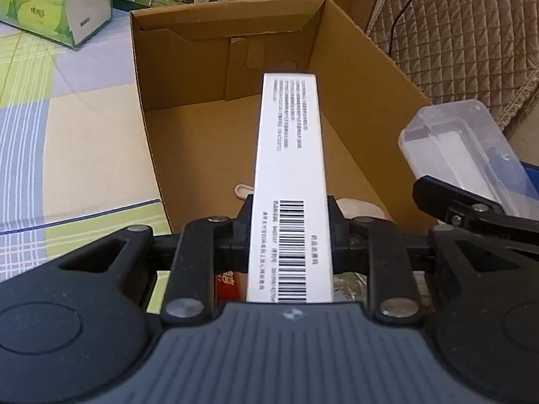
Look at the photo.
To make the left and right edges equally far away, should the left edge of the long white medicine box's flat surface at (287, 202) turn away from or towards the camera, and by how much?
turn it 2° away from the camera
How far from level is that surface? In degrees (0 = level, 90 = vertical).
8°
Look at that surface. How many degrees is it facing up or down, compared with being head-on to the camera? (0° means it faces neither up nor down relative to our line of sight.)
34° up
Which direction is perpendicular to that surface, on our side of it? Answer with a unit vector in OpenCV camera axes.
[0.00, -0.55, -0.83]
